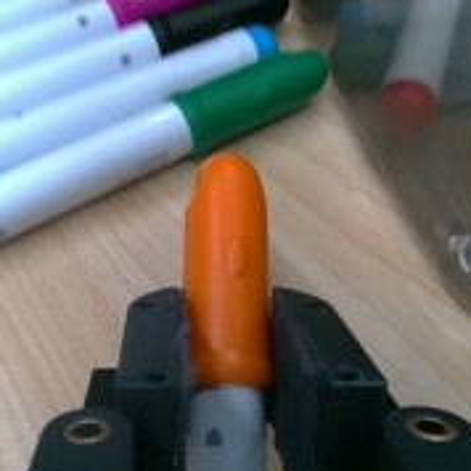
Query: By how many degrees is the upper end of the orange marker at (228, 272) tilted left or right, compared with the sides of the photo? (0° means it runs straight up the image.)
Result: 1 deg left
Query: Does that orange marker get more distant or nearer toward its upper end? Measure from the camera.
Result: more distant
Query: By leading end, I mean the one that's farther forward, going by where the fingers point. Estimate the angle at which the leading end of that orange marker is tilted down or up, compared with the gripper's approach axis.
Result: 47 deg up
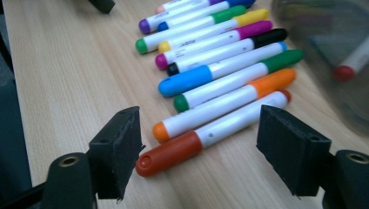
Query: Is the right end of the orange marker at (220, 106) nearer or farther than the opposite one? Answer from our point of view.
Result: farther
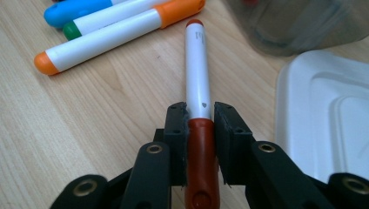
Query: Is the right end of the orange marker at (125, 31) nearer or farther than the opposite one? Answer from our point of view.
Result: farther
